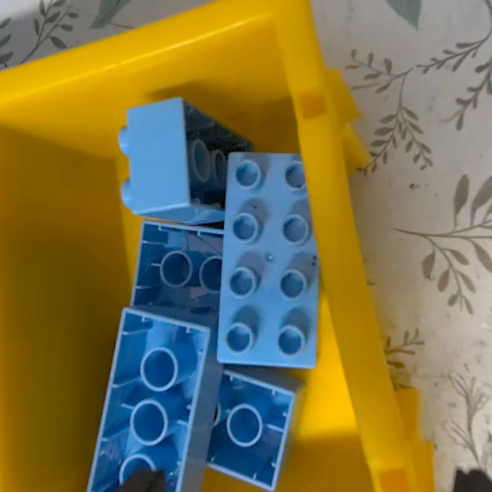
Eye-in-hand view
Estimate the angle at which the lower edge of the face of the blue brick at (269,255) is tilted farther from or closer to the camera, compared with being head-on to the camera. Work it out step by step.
Normal (right, down, forward): x=-0.26, y=-0.06, z=-0.96
Result: closer to the camera by 2 degrees
